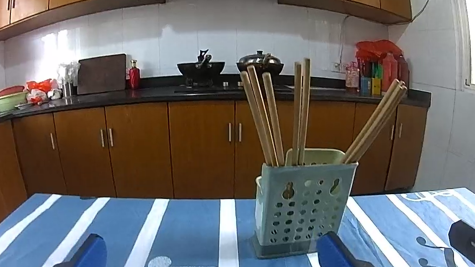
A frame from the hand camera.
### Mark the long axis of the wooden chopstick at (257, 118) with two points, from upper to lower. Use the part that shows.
(242, 72) and (270, 165)

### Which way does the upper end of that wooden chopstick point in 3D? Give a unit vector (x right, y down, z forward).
(-0.27, -0.75, -0.61)

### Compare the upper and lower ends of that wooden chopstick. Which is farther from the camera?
the lower end

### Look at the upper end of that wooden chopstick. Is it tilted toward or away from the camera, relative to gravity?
toward the camera

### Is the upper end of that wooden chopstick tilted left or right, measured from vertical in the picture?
left

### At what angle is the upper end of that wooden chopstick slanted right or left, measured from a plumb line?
16 degrees left

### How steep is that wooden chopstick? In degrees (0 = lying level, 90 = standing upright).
59 degrees

